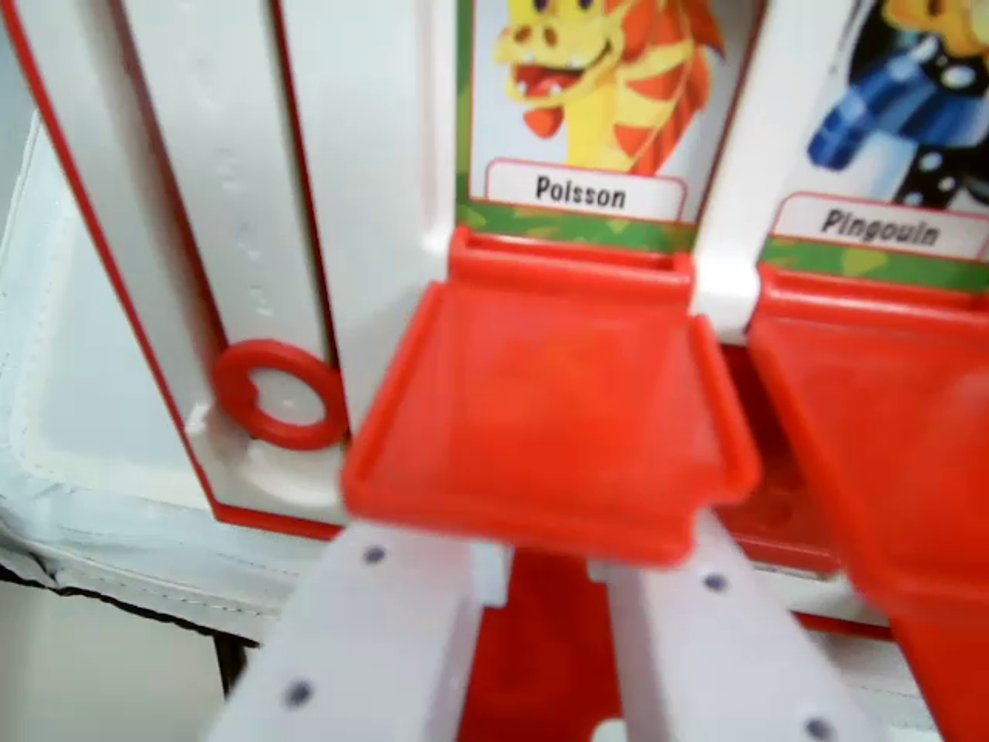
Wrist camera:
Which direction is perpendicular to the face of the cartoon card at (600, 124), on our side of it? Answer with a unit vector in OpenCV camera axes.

[-0.11, 0.60, -0.80]

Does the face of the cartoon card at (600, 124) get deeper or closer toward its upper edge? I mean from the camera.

closer

